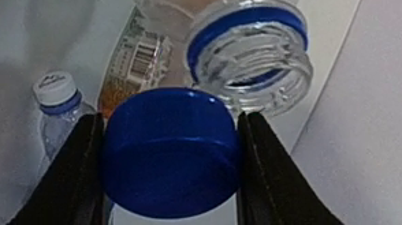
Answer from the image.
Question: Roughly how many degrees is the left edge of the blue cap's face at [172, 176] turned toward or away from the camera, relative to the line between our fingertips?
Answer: 0°

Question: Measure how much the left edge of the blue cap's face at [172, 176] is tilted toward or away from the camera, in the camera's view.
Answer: 1° toward the camera

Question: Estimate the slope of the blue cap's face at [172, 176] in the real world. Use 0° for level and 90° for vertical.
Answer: 45°

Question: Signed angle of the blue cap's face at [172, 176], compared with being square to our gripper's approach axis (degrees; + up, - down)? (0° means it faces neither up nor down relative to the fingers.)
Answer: 13

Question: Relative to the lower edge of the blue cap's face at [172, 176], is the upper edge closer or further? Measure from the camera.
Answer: closer

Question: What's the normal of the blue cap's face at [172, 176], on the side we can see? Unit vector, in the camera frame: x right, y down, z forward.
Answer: [0.07, 0.62, -0.78]

